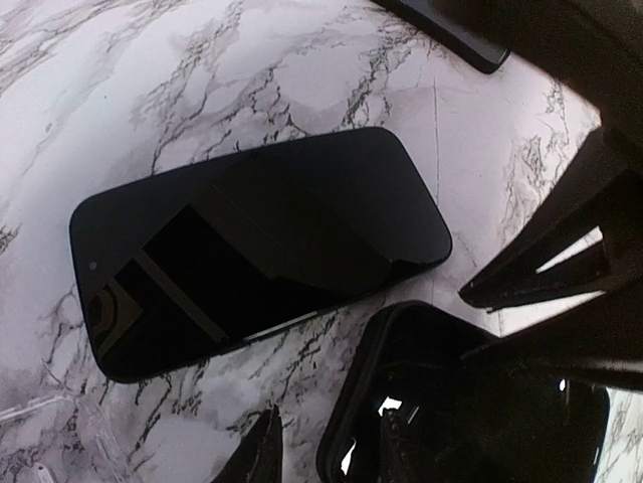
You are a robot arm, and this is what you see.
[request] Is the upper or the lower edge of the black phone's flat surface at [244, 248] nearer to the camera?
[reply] lower
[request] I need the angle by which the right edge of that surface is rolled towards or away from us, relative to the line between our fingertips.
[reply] away by 15°
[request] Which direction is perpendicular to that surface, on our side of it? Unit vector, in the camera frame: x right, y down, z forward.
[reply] x=0.23, y=-0.35, z=-0.91
